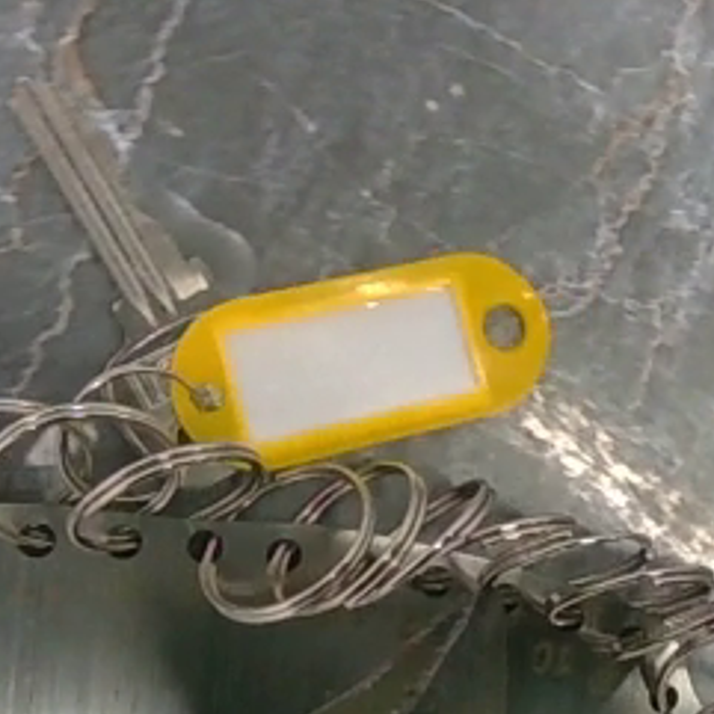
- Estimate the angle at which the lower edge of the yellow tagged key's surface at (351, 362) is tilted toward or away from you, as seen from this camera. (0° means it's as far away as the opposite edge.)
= toward me by 5°
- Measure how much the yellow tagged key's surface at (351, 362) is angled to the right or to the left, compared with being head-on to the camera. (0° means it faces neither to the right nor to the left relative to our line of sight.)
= to the right by 4°
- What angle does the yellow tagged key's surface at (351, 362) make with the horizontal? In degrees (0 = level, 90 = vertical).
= 1°
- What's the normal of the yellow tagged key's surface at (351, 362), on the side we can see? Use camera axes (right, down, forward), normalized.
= [0.07, -0.09, -0.99]
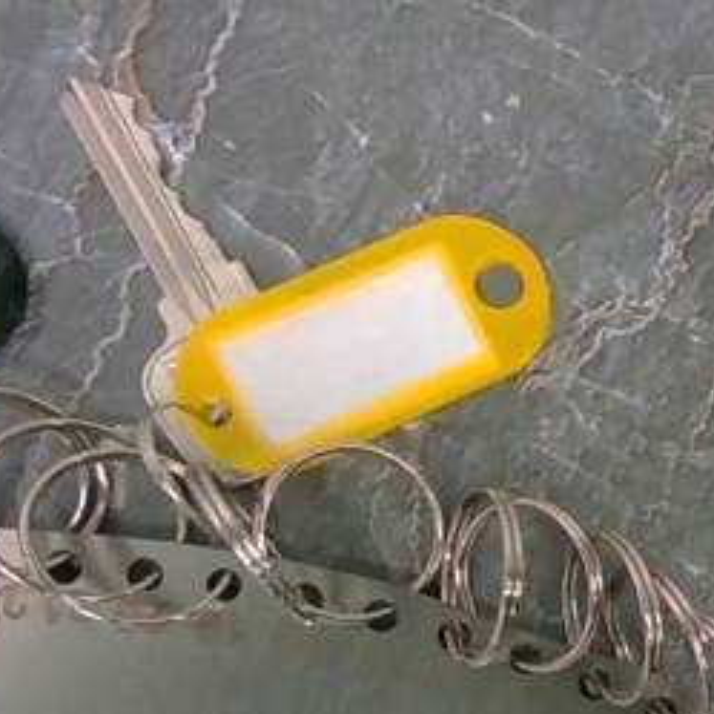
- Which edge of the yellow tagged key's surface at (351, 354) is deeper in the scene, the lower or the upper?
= the upper edge
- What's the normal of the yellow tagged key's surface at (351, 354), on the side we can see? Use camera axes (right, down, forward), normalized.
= [-0.28, -0.17, -0.94]
